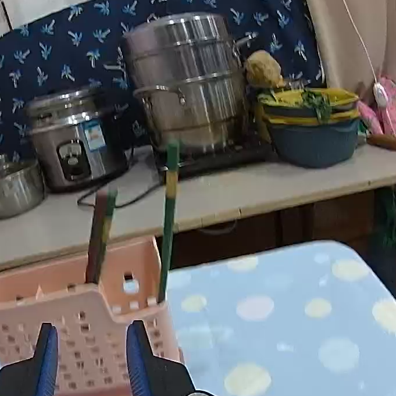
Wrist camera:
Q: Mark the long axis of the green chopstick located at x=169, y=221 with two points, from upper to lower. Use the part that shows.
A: x=173, y=140 and x=161, y=302
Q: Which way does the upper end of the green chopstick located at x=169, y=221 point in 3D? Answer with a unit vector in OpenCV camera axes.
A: x=0.10, y=-0.89, z=-0.44
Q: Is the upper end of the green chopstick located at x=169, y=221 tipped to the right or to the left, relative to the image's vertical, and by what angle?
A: Right by 4°.
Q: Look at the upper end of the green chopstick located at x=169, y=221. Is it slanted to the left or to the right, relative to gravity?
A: Right.
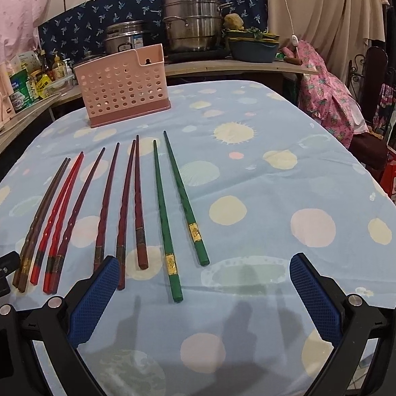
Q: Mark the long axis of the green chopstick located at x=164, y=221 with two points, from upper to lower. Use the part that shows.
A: x=154, y=140 and x=178, y=302
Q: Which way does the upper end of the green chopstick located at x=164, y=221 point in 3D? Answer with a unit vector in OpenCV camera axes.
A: x=-0.22, y=-0.65, z=0.73
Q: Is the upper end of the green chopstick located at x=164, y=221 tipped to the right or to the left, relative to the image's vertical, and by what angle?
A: Left by 8°.
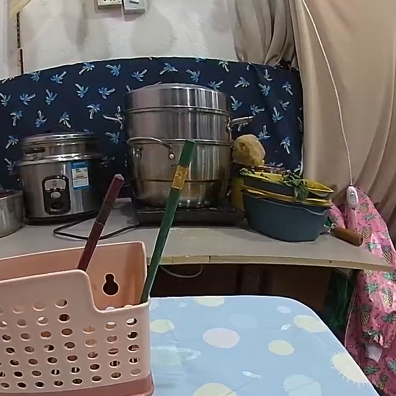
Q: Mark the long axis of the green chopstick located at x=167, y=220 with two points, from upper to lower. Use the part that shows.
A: x=190, y=140 and x=143, y=302
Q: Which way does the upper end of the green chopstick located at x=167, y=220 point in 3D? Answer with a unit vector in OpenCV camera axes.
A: x=0.31, y=-0.93, z=-0.19
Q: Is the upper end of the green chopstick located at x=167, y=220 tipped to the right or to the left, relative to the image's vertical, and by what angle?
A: Right by 16°.
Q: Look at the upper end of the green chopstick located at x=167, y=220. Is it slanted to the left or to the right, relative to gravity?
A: Right.
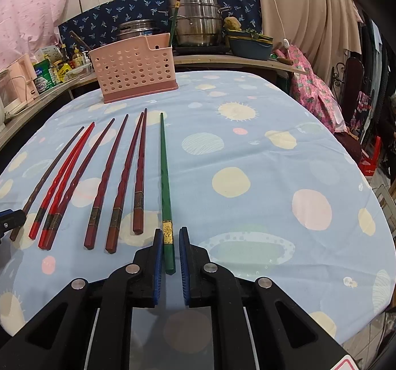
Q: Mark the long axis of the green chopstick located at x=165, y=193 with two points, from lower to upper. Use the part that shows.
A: x=170, y=274 and x=161, y=112
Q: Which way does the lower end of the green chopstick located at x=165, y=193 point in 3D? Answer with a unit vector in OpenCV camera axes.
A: x=0.16, y=0.72, z=-0.68
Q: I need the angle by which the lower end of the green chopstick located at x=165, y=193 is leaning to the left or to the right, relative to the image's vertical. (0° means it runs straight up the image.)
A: Right by 3°.
